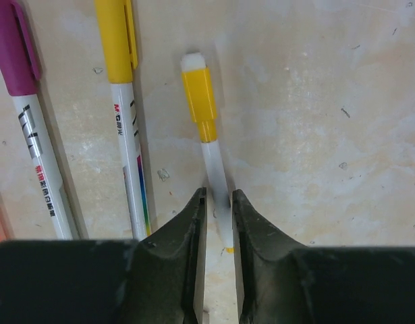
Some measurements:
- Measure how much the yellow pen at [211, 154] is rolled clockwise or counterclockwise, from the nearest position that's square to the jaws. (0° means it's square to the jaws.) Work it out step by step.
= Ends: upper [191, 53]; lower [231, 252]
Axis, lower to upper (right, down, forward): (-0.18, -0.88, -0.44)
Fingers: (0.04, -0.76, 0.64)
Result: 9° CCW
